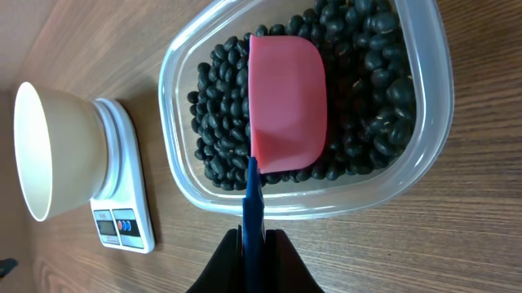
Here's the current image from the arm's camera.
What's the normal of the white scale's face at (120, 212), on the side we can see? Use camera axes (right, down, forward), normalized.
[-0.59, 0.14, -0.79]
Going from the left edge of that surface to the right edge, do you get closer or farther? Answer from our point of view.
closer
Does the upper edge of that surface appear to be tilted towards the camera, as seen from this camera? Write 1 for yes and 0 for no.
1
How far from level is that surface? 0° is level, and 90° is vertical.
4°
